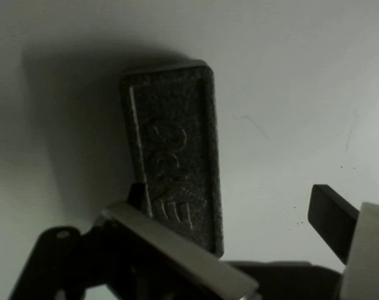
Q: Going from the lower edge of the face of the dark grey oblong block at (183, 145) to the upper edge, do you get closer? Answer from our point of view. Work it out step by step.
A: Normal (right, down, forward): x=0.10, y=0.32, z=-0.94
Result: Yep
